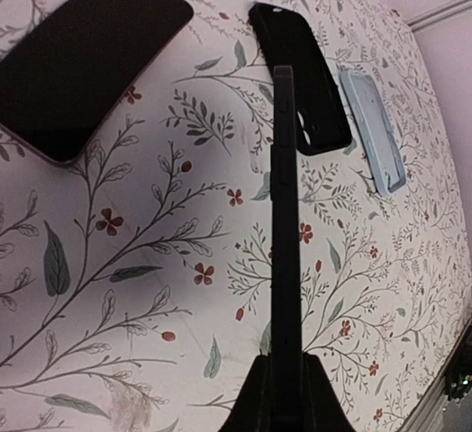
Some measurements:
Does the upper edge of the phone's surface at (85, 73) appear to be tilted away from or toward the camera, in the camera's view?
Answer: away from the camera
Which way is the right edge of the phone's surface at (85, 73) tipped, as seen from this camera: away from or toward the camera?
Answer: away from the camera
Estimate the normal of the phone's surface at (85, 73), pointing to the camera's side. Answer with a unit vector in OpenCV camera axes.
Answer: (0.55, -0.13, -0.82)
